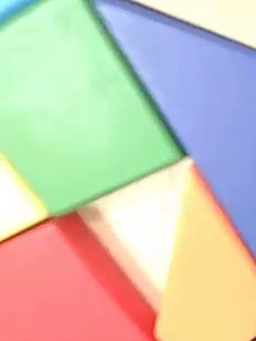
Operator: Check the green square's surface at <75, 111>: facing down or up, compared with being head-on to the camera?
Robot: down
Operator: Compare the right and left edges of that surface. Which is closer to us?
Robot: right
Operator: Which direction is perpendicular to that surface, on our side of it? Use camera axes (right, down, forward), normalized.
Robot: x=-0.43, y=0.37, z=-0.83
